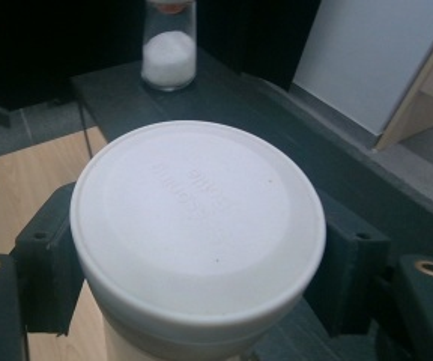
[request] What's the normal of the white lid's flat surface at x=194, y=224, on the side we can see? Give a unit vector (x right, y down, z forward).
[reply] (0.13, -0.66, -0.74)
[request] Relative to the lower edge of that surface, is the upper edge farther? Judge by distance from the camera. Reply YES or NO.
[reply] YES
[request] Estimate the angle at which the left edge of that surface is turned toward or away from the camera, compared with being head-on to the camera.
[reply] 6 deg toward.
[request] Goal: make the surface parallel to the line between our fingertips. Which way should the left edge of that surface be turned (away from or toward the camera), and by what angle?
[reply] Turn it 1 deg toward the camera.
